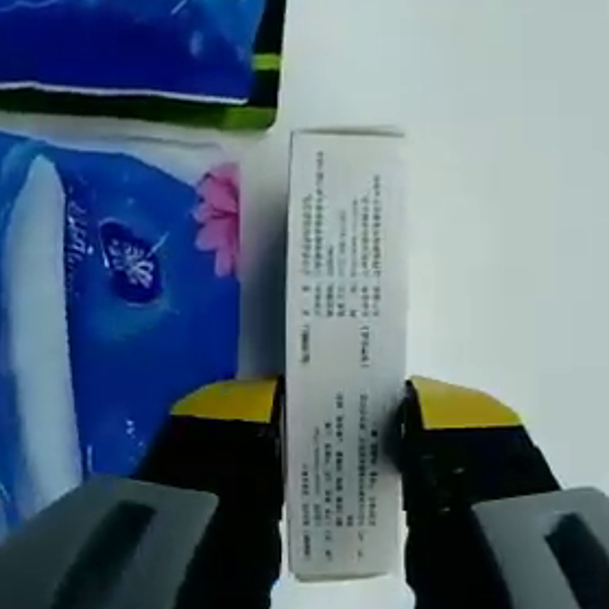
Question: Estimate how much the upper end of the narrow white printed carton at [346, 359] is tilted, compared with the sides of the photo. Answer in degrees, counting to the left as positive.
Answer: -1

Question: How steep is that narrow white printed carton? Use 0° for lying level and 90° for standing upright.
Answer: 4 degrees

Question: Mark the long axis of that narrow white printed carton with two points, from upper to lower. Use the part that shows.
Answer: [351, 129] and [342, 583]

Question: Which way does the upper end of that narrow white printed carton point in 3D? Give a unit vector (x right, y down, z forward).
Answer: [0.03, -1.00, -0.04]

